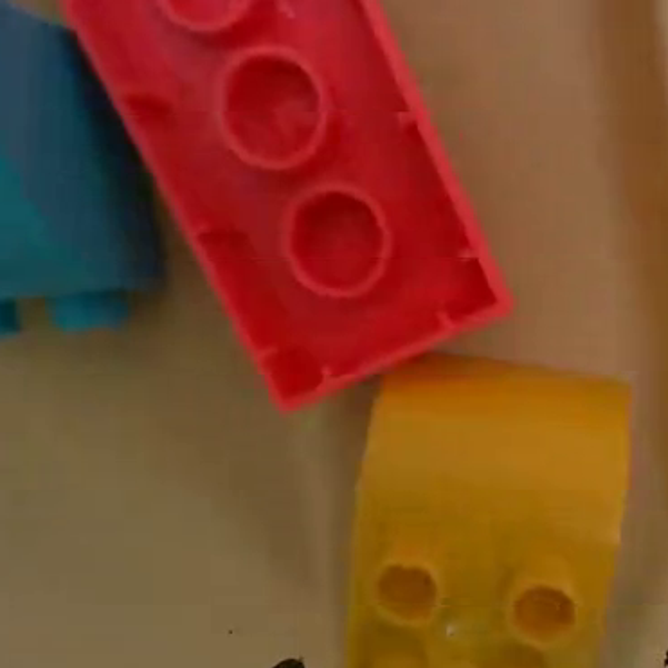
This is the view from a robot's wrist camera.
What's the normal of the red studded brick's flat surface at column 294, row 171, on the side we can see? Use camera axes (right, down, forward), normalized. x=-0.25, y=0.13, z=-0.96
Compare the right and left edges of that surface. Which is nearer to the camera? Right
